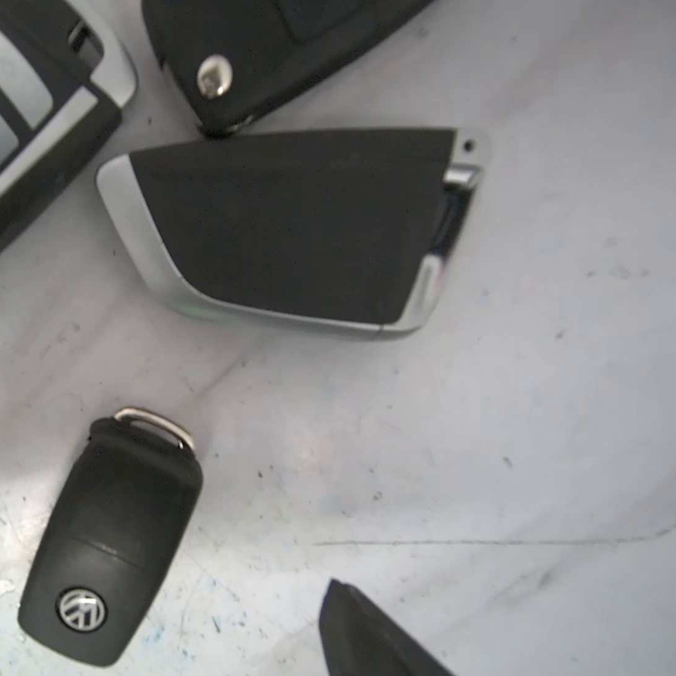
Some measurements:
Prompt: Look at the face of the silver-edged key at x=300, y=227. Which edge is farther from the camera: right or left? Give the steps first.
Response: Normal (right, down, forward): [0.36, 0.13, -0.92]
Result: the right edge

